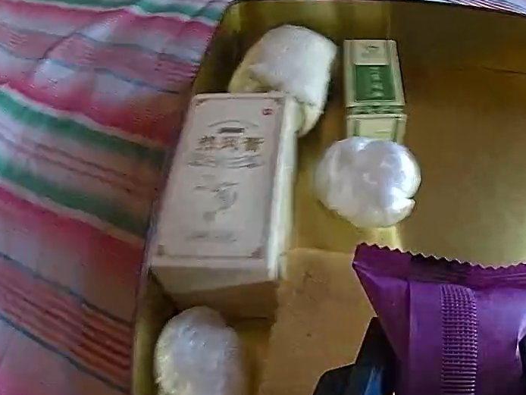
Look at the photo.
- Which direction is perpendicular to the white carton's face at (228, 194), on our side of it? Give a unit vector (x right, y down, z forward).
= x=-0.11, y=-0.58, z=-0.81
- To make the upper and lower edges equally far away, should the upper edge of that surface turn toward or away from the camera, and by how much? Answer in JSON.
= {"turn": "toward", "degrees": 37}
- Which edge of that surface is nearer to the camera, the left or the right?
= the right edge
